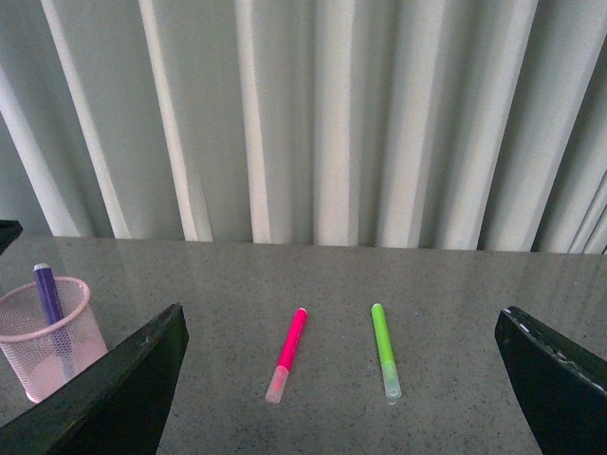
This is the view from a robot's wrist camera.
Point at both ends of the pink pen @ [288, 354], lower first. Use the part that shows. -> [271, 402] and [303, 308]
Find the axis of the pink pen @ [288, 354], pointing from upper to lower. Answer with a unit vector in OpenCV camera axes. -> x=-0.23, y=0.49, z=-0.84
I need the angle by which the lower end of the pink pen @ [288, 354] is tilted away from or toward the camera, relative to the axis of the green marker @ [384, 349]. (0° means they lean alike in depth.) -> 3 degrees away
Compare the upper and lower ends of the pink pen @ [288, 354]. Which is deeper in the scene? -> upper
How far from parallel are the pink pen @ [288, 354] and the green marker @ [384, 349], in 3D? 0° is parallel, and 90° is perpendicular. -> 11 degrees
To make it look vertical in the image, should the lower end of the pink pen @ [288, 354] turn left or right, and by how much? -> turn it 19 degrees right
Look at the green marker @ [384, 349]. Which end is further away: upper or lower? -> upper
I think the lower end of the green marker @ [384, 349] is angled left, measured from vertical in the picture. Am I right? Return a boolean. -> false
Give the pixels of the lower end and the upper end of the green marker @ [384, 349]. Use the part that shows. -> [394, 398] and [376, 303]
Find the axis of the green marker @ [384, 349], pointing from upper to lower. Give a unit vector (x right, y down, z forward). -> x=-0.04, y=0.48, z=-0.88
